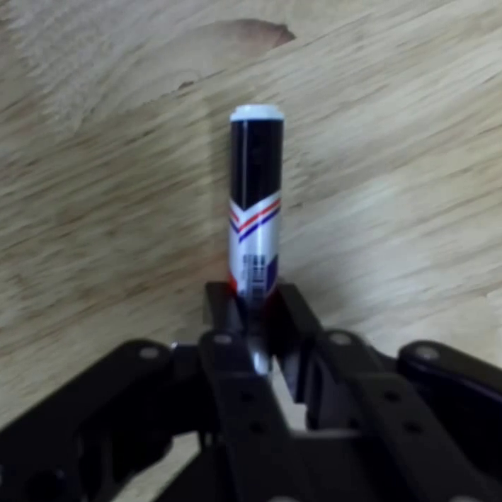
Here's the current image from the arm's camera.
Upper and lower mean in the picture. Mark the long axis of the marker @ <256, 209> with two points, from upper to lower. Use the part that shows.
<260, 104> and <253, 309>
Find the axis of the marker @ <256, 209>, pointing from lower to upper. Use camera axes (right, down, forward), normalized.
(0.03, -0.99, -0.17)
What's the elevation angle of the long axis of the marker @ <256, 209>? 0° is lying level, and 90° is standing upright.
4 degrees
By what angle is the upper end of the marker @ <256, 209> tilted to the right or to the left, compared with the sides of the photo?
right by 2 degrees
